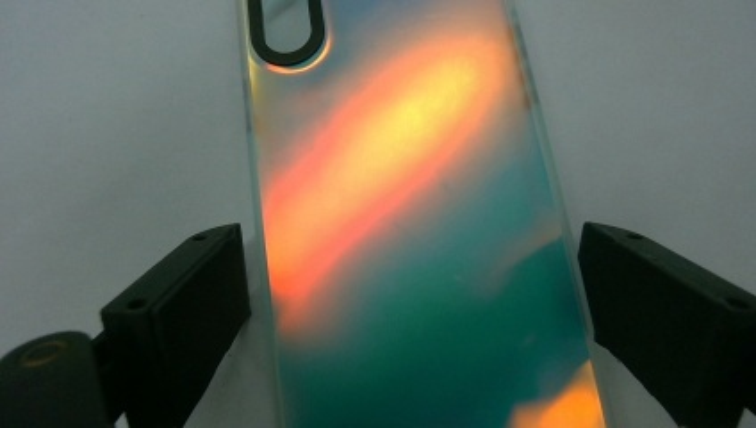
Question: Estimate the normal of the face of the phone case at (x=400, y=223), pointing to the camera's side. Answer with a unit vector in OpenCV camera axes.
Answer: (-0.02, -0.18, -0.98)

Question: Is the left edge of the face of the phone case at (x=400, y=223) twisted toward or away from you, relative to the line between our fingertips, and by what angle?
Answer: 1 degree away from me

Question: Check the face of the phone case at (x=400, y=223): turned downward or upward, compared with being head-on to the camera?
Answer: Upward

